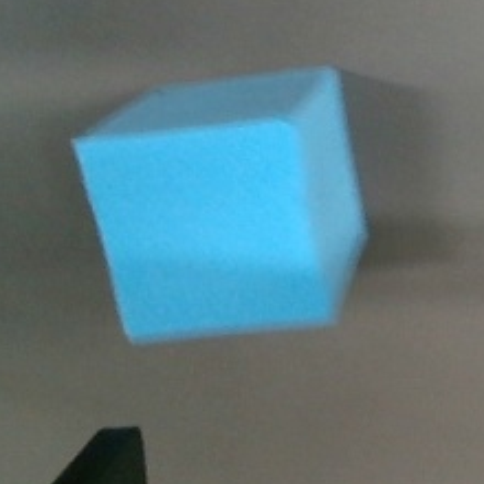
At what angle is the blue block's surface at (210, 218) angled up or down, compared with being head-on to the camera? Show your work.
Normal (right, down, forward): (-0.26, 0.39, -0.88)
Result: 22 deg down.
